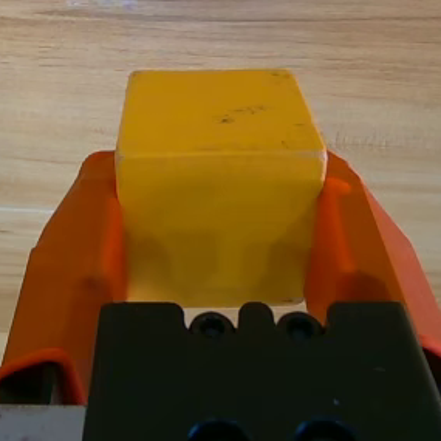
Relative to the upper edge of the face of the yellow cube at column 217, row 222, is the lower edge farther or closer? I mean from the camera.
Farther.
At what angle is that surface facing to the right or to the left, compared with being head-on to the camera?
4 degrees to the right.
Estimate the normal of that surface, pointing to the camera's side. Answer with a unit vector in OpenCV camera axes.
(0.06, 0.62, -0.78)
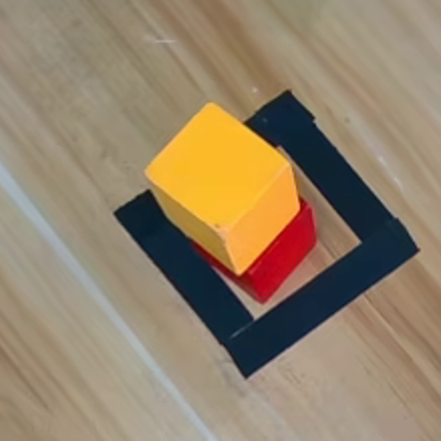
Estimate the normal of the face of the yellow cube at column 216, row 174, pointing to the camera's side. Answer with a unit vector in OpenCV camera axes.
(-0.19, -0.41, -0.89)
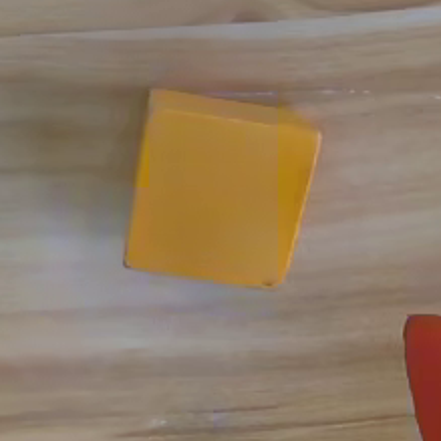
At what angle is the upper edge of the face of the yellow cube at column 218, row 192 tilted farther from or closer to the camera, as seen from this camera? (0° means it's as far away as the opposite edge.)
13 degrees closer to the camera.
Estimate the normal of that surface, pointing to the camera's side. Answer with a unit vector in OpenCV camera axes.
(0.07, 0.25, -0.97)
